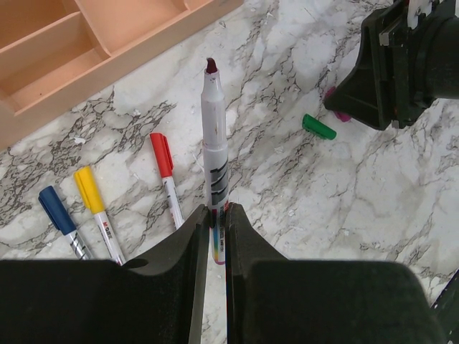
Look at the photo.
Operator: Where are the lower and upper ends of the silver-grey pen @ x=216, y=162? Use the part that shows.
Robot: x=220, y=264 and x=211, y=57
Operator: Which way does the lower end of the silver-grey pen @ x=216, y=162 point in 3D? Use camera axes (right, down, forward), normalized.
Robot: (0.00, 0.77, 0.64)
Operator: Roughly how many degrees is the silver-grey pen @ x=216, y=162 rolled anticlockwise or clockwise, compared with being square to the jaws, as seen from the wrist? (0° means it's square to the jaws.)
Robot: 0 degrees
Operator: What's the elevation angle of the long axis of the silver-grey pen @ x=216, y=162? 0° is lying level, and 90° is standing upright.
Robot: 43 degrees
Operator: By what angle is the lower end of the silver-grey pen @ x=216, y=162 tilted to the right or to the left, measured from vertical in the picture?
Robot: Right by 2 degrees
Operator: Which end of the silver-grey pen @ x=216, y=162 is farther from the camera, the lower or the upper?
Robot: Lower
